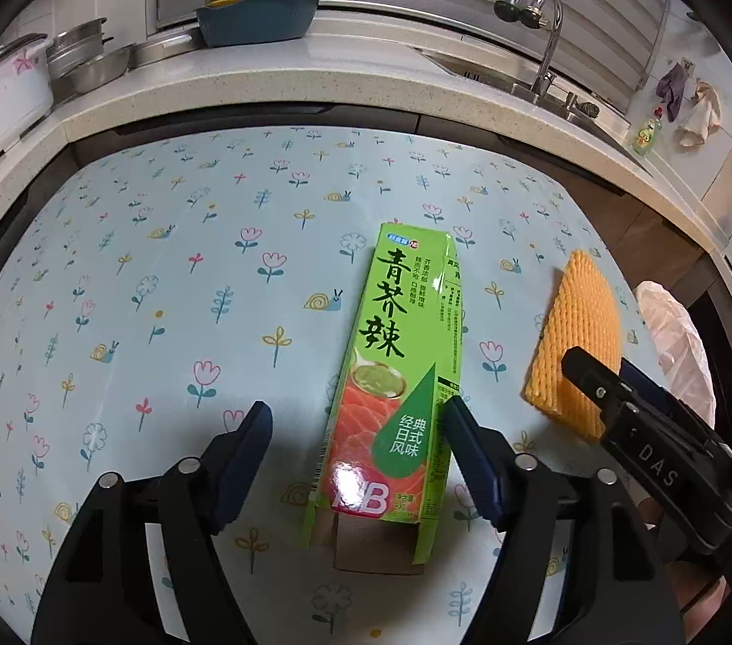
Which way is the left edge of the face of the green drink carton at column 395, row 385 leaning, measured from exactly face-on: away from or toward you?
toward me

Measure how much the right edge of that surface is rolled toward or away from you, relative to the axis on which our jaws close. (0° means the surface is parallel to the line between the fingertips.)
away from me by 5 degrees

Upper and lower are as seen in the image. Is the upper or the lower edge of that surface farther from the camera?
the upper edge

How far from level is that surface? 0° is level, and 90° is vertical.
0 degrees

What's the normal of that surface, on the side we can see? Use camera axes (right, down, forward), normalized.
(0.13, -0.52, -0.84)

